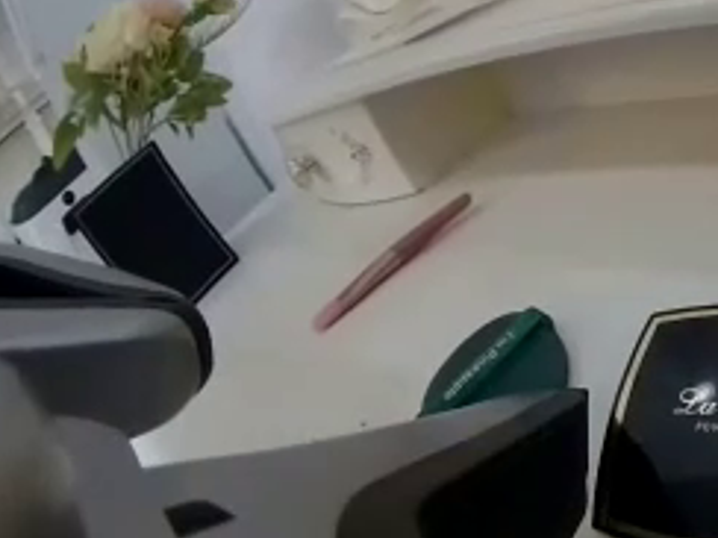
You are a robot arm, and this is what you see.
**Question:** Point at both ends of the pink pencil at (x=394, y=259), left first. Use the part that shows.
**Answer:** (x=315, y=329) and (x=472, y=196)

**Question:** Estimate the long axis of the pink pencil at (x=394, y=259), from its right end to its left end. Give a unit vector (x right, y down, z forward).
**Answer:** x=-0.75, y=0.64, z=0.13

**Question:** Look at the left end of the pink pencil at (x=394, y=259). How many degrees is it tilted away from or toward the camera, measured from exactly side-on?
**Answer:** 4° away.

